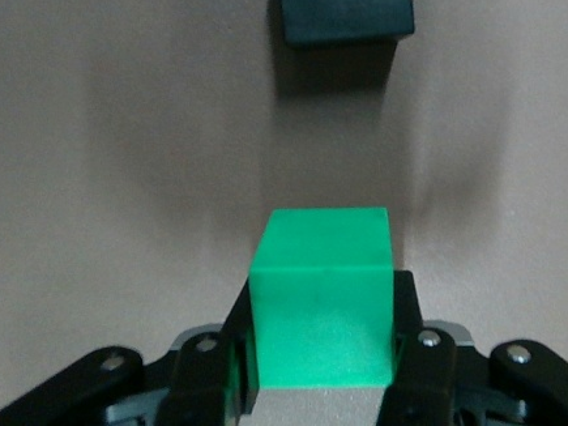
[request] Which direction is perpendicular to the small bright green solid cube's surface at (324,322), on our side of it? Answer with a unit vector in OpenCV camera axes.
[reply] (-0.15, 0.31, -0.94)
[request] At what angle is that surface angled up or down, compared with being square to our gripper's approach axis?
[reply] 0°
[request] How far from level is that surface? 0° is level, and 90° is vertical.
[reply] 5°
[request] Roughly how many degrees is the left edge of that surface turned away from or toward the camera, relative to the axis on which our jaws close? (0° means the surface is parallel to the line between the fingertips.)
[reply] 1° away
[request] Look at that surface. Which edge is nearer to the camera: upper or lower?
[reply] upper
